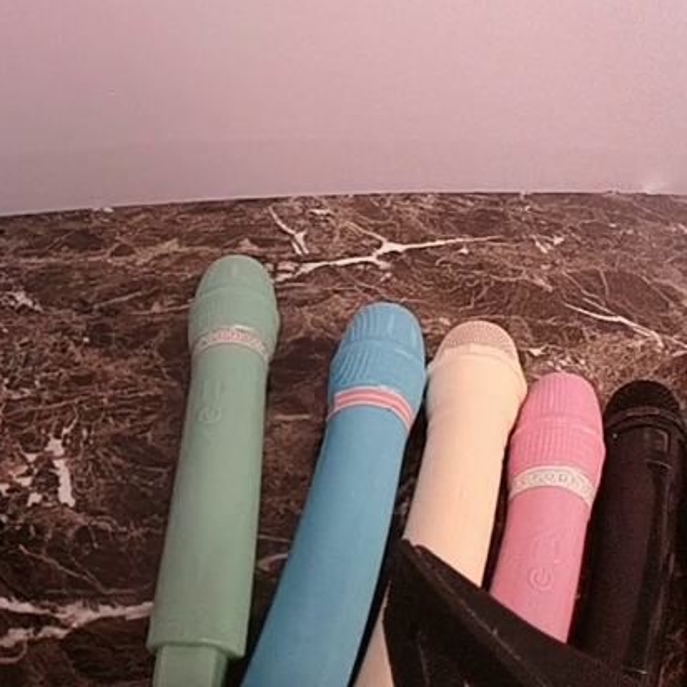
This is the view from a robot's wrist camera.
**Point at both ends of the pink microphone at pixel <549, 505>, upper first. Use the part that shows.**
<559, 373> and <525, 636>

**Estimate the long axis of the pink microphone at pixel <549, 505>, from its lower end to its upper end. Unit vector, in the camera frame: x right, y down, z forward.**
[0.28, -0.67, 0.68]

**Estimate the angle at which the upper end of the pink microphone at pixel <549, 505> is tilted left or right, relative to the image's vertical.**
7° right

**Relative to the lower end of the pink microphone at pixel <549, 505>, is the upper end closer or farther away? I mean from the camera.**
farther away

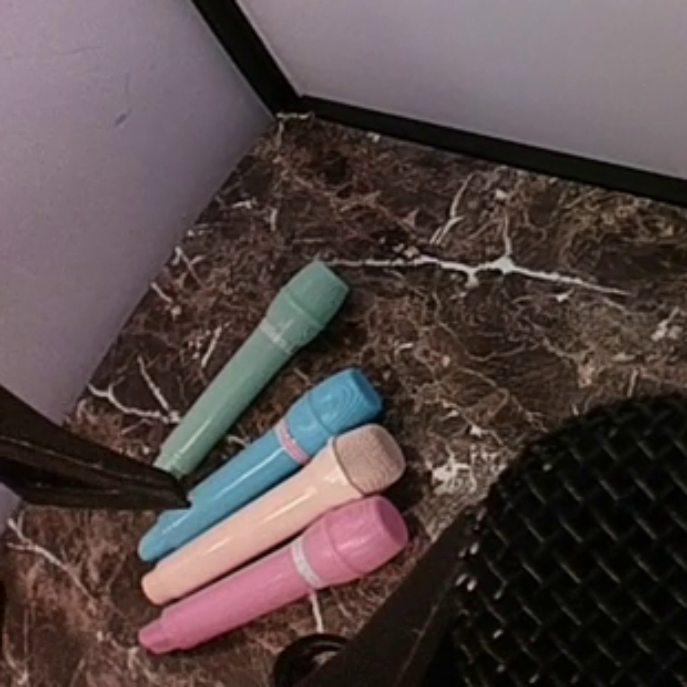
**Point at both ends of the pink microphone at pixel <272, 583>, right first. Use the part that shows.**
<401, 518> and <141, 644>

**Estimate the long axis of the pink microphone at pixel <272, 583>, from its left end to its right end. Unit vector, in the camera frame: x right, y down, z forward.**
[0.79, -0.48, -0.39]

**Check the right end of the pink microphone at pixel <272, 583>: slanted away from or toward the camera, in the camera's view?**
toward

